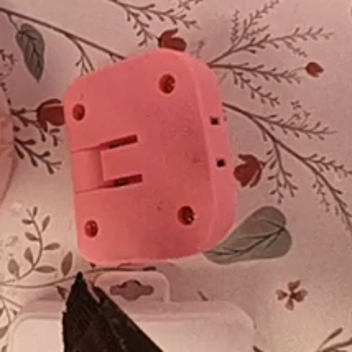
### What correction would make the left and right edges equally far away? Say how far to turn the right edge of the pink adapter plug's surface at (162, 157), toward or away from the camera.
turn it away from the camera by 31°

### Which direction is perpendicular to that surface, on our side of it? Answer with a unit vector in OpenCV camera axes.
x=-0.50, y=0.01, z=-0.87

